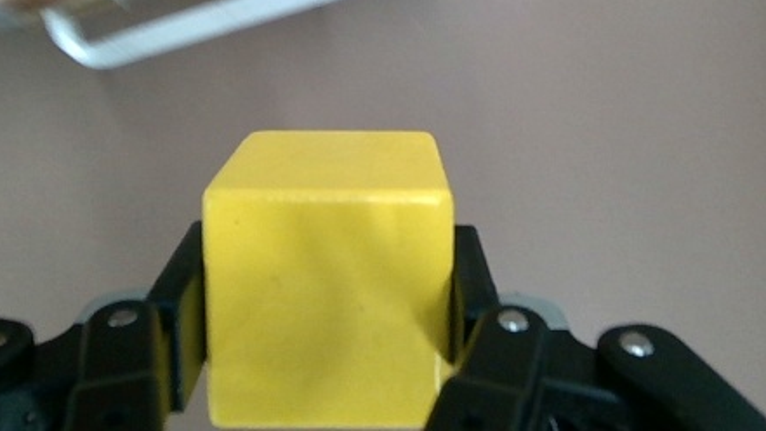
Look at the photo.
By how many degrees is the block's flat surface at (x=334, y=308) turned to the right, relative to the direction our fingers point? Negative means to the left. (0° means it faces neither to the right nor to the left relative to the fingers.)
-1

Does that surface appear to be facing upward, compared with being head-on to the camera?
no

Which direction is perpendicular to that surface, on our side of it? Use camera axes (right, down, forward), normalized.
[0.00, 0.30, -0.95]

